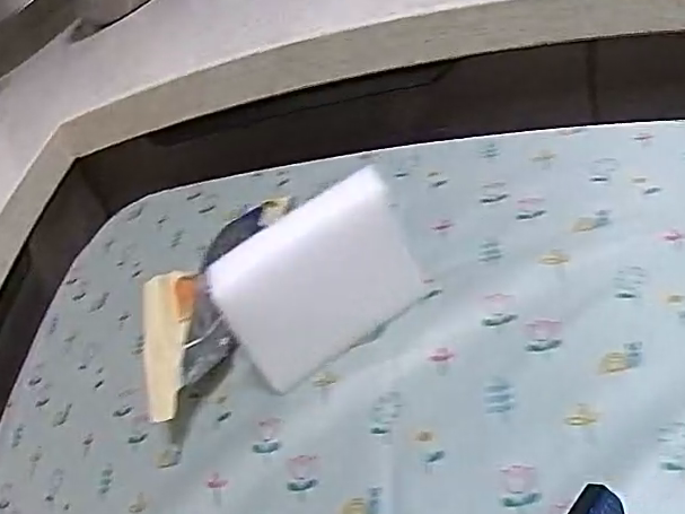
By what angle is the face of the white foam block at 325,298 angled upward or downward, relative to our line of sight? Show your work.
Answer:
Normal (right, down, forward): [0.30, 0.42, -0.86]
Result: Down by 29°.
